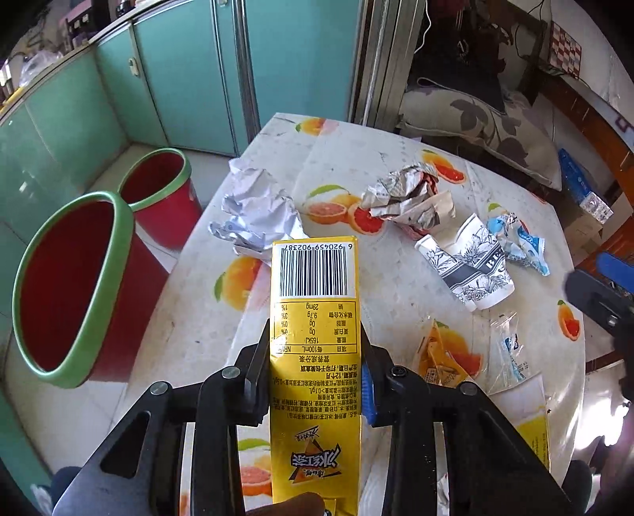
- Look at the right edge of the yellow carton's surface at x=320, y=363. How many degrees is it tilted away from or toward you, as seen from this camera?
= 1° away
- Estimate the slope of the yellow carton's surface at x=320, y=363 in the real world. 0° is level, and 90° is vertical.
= 9°
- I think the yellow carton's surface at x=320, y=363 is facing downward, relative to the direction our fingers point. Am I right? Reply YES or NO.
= NO
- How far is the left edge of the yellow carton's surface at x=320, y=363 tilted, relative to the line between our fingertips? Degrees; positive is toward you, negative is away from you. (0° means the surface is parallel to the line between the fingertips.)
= -2
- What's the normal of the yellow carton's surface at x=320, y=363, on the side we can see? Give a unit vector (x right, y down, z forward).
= x=0.00, y=-0.34, z=-0.94
